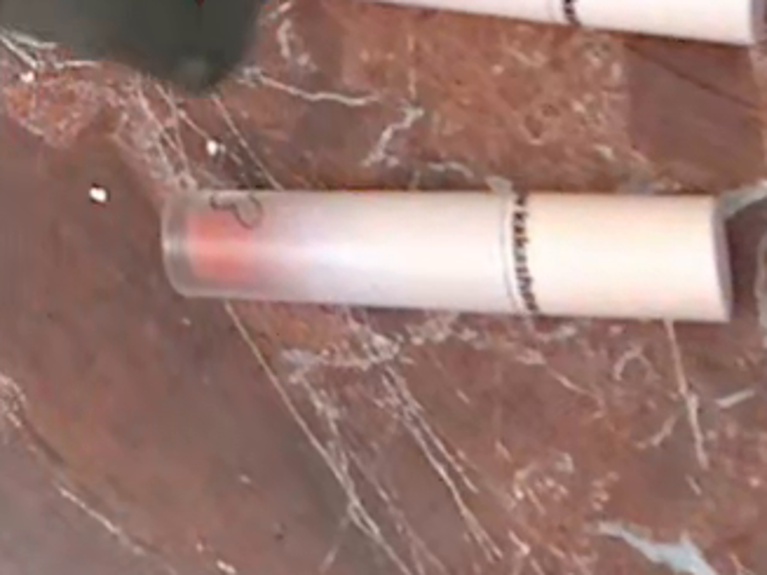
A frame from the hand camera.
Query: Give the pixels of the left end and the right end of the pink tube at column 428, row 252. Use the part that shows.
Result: column 163, row 242 and column 727, row 262
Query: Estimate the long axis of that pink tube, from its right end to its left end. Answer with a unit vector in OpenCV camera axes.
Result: (-0.96, 0.01, 0.29)
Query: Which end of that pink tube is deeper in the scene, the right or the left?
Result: the left end
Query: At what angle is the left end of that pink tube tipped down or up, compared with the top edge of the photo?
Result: up by 2 deg
